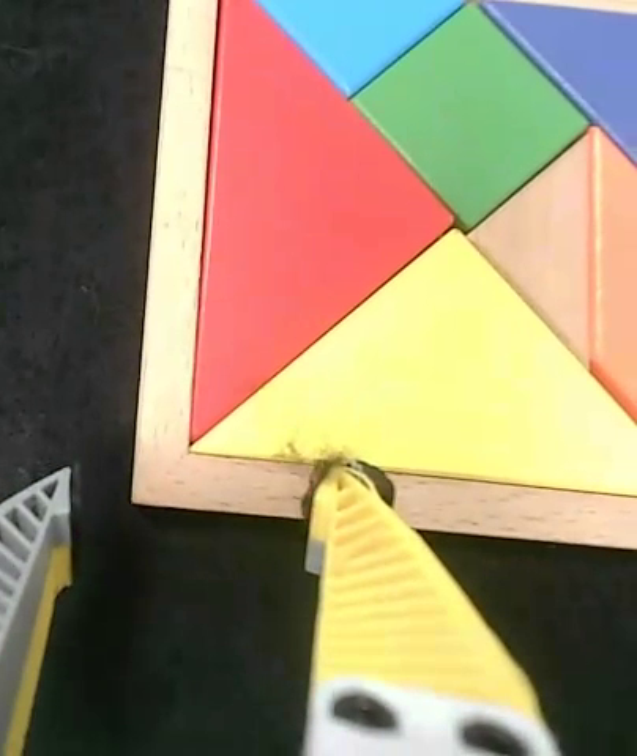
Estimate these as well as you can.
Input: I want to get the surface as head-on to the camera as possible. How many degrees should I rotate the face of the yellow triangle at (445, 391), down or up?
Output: Turn it down by 5 deg.
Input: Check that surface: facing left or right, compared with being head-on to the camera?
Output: Right.
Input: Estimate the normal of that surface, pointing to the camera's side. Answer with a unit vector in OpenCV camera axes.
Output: x=0.27, y=-0.10, z=-0.96
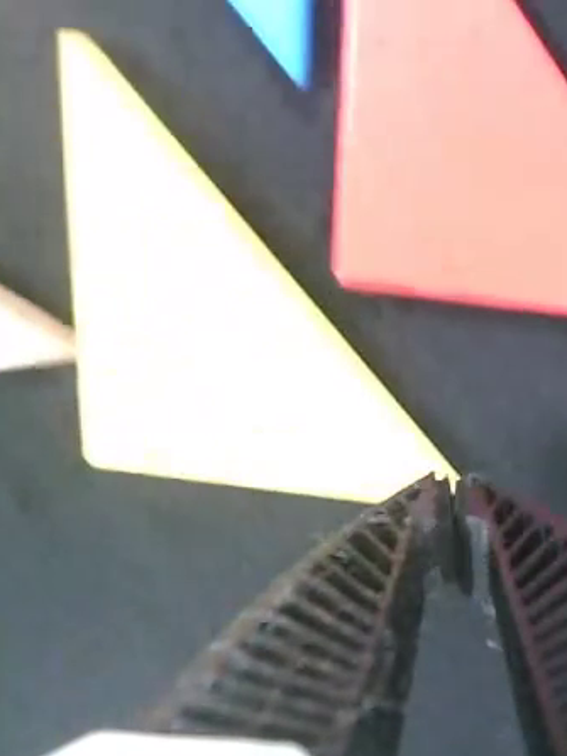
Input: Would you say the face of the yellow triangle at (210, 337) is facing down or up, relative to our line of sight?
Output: Down.
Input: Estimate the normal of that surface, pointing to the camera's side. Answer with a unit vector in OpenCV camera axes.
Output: x=-0.15, y=0.35, z=-0.92
